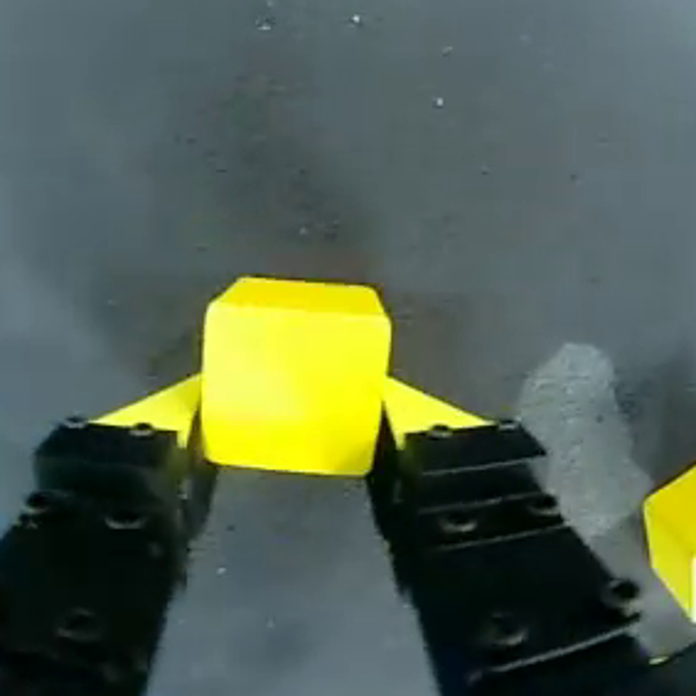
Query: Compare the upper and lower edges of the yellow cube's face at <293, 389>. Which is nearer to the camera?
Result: Upper.
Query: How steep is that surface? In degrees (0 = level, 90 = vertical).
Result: 7 degrees.
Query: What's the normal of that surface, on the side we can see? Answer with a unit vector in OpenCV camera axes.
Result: [0.07, 0.27, -0.96]
